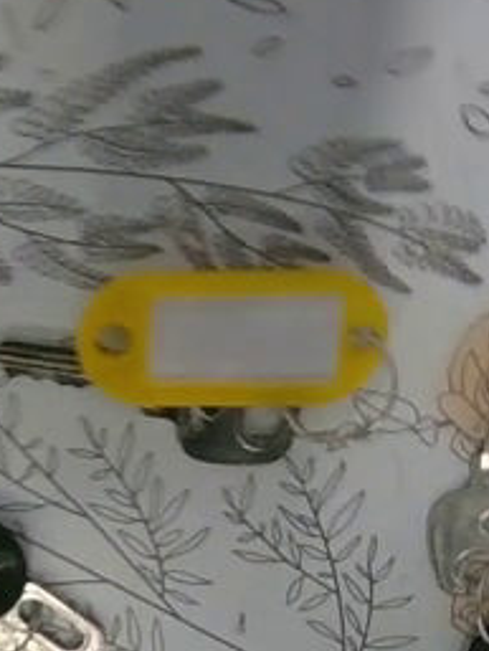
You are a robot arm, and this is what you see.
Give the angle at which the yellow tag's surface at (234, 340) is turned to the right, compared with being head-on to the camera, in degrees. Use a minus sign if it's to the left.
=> 5
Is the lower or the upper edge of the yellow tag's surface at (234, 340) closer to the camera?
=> upper
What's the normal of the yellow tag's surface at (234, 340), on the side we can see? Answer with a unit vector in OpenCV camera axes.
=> x=0.10, y=0.22, z=-0.97
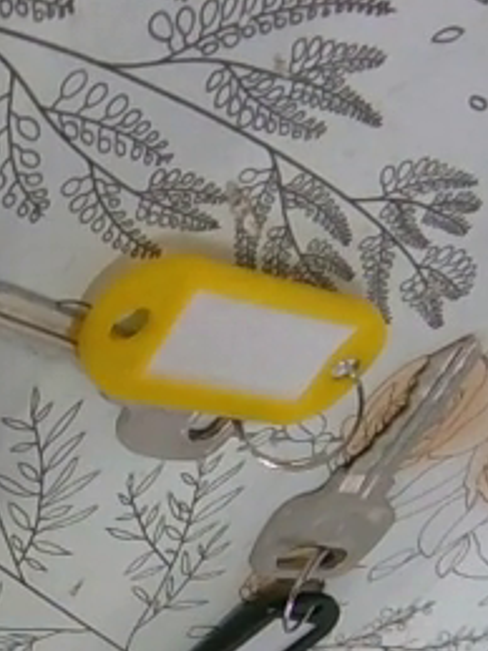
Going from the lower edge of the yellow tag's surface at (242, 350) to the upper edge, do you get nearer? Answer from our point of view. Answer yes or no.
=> yes
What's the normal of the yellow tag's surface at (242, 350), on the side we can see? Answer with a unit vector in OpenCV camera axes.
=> x=0.48, y=0.60, z=-0.64
